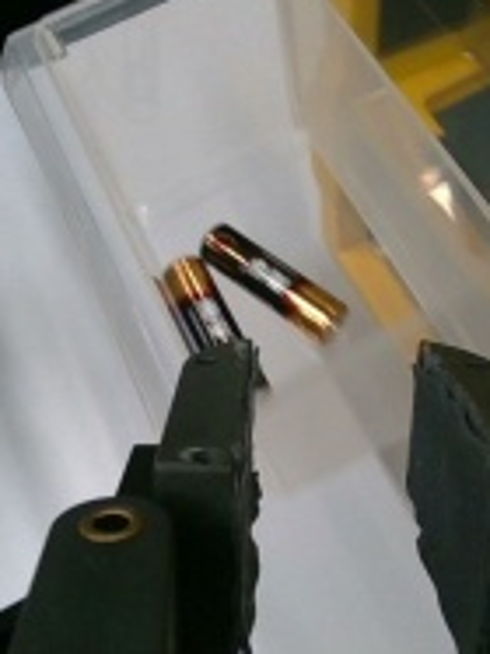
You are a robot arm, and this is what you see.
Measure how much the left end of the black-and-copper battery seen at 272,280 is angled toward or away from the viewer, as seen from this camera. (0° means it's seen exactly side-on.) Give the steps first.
Ends: left 206,234; right 339,326
Axis, right to left (right, down, forward): (-0.76, -0.56, 0.32)
Result: Away by 19°.

